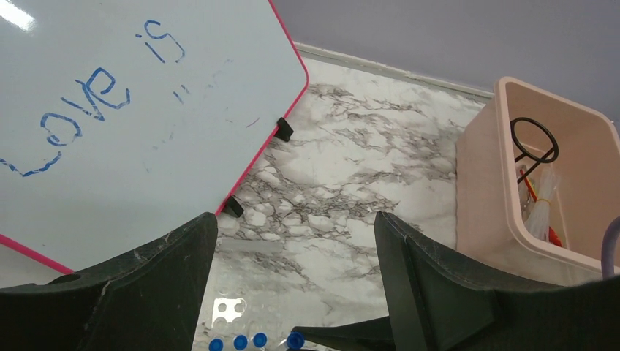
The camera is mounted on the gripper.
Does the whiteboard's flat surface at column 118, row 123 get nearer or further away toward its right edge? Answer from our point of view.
Further away

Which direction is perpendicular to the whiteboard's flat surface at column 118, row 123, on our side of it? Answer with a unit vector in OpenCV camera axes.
x=0.79, y=0.05, z=-0.61

